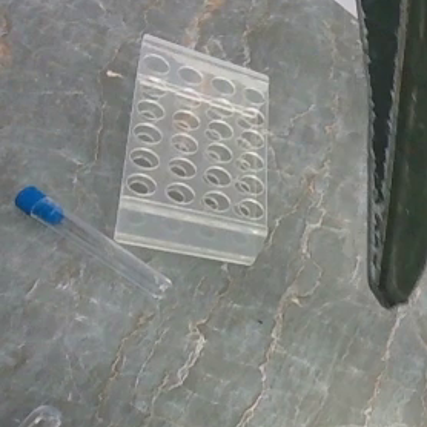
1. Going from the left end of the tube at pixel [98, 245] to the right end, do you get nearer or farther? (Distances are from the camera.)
nearer
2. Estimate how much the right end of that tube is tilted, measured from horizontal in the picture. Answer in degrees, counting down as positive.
34
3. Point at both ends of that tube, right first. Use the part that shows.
[165, 291] and [20, 193]
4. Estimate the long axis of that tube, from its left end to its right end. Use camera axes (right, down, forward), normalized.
[0.78, 0.60, -0.18]
